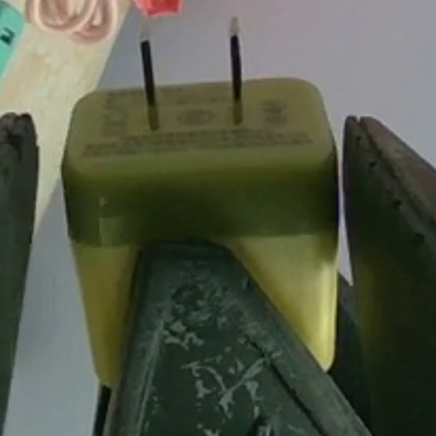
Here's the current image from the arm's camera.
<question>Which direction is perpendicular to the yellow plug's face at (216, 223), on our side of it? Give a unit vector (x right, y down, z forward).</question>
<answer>[0.08, 0.60, -0.79]</answer>
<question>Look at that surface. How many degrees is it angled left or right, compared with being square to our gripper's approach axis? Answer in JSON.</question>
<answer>{"direction": "right", "degrees": 3}</answer>
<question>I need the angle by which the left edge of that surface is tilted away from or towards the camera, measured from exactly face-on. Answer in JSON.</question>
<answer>{"direction": "towards", "degrees": 6}</answer>
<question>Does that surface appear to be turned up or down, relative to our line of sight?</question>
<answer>down</answer>
